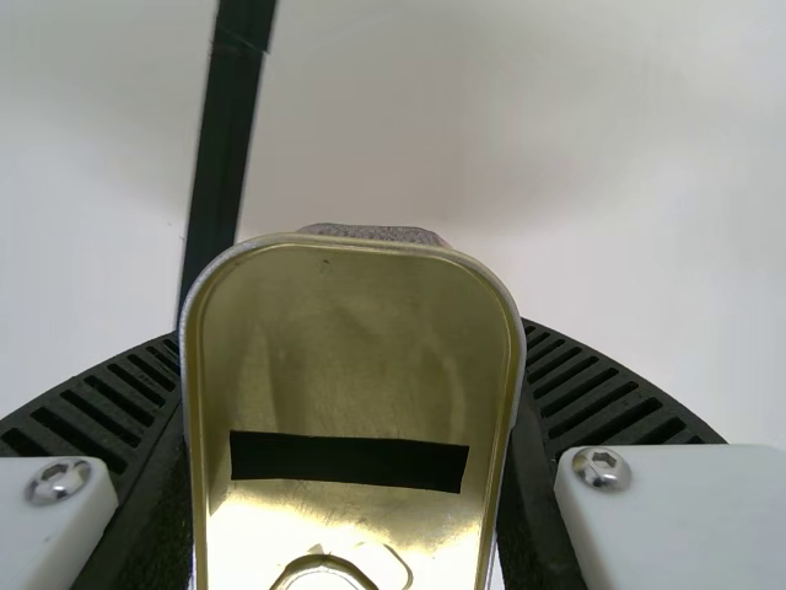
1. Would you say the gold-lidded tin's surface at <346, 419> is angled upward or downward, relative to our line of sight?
Downward
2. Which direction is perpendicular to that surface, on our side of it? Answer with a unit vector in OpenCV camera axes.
x=0.03, y=0.16, z=-0.99
